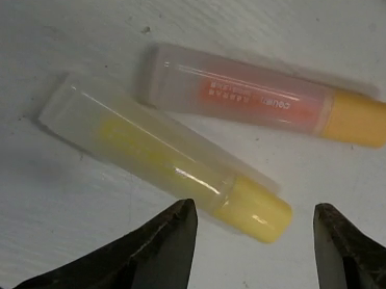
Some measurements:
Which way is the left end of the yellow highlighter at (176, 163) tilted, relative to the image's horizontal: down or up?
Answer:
Up
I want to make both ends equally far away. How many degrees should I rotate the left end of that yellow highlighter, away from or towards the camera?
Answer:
Turn it 21 degrees away from the camera
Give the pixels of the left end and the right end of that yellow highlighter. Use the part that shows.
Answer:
(55, 91) and (285, 228)
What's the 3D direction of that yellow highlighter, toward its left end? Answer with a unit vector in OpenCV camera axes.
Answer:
(-0.79, -0.51, -0.33)
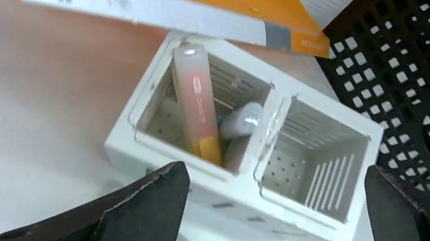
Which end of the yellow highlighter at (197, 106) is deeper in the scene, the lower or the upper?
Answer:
Lower
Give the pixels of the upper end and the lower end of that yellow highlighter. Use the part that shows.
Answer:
(186, 42) and (208, 168)
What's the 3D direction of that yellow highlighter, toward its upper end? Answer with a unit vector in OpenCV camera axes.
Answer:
(-0.13, -0.87, -0.47)
